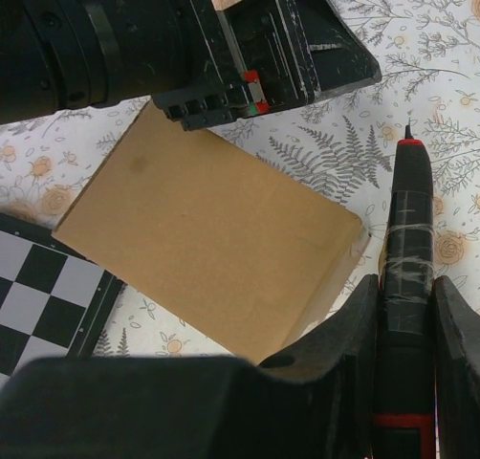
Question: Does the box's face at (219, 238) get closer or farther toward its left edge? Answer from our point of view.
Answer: Farther

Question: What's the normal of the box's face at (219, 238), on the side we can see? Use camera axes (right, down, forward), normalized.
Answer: x=-0.39, y=-0.17, z=-0.90

